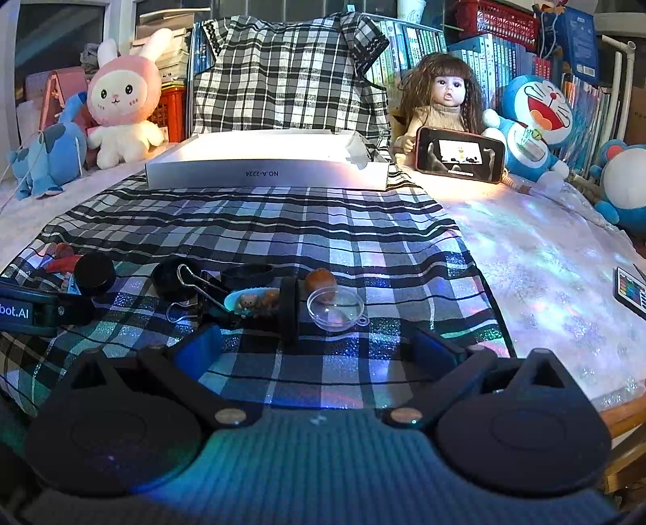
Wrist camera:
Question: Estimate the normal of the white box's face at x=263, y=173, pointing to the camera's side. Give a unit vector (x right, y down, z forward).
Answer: [0.07, 0.49, -0.87]

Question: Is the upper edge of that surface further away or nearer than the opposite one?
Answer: nearer

